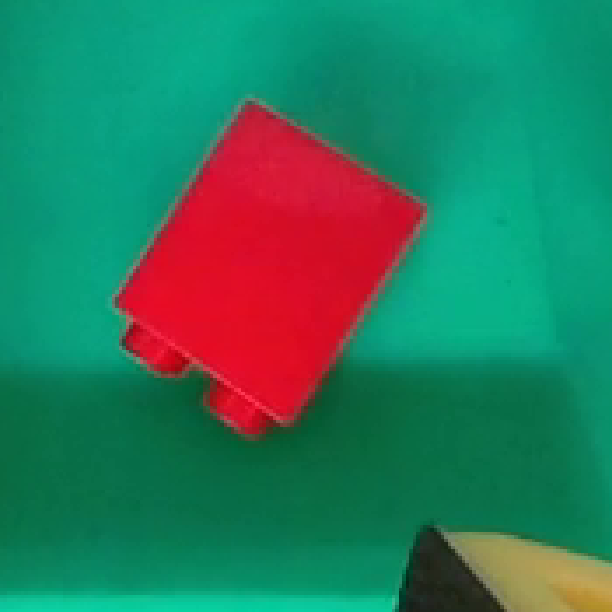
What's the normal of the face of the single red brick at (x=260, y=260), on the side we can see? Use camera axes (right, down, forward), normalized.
[-0.05, -0.06, -1.00]
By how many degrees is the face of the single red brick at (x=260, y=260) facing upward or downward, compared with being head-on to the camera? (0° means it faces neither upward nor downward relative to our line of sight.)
Up by 5°.
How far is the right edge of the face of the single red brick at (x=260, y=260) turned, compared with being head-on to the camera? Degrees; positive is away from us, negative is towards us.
-5
